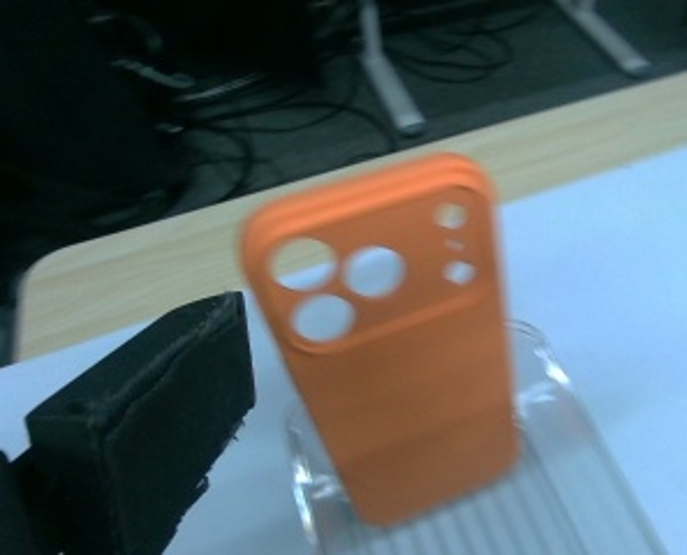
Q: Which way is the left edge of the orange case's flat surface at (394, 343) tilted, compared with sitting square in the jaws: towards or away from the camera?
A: Towards
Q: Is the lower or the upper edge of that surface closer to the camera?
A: Upper
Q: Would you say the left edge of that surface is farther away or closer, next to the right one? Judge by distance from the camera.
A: Closer
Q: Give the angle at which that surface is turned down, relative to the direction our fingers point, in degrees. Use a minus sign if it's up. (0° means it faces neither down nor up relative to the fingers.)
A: 15
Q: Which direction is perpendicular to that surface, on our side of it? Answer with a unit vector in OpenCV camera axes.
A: x=0.18, y=0.52, z=-0.83
